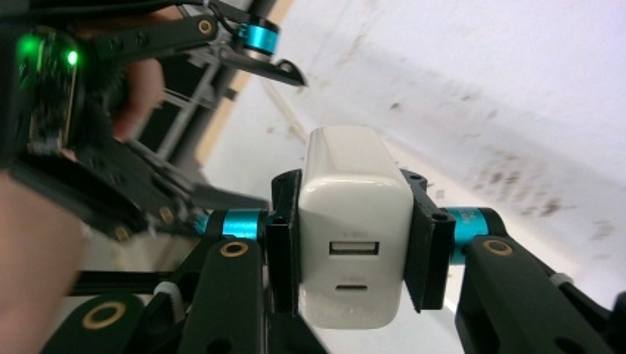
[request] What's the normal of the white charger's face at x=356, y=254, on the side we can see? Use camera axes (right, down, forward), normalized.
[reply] x=0.01, y=0.34, z=-0.94
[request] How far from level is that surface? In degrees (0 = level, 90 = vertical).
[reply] 53 degrees
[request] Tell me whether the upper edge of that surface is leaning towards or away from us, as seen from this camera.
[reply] towards
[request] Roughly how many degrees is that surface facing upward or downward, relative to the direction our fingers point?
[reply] 2 degrees down
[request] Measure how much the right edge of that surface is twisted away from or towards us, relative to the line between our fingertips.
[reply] 0 degrees
